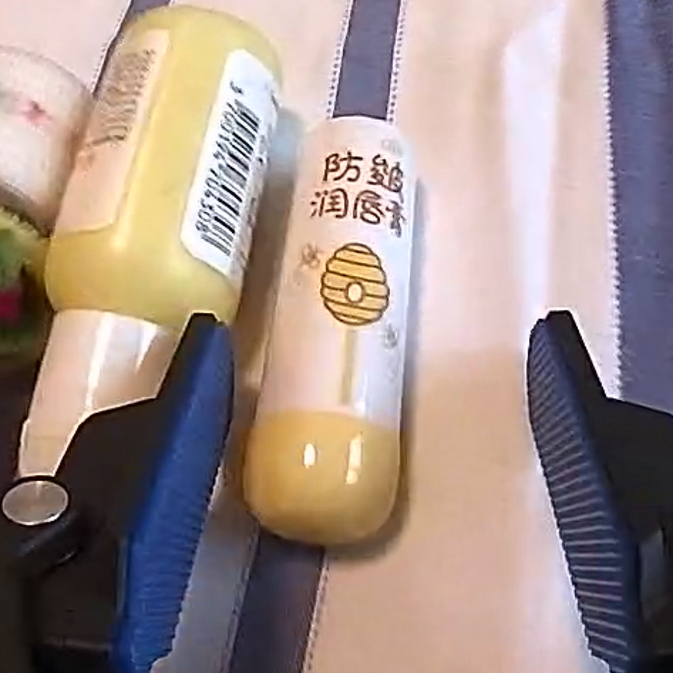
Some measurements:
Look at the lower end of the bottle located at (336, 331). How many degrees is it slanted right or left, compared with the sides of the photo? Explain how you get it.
Ends: lower (311, 544); upper (362, 117)
Result: 7 deg left.

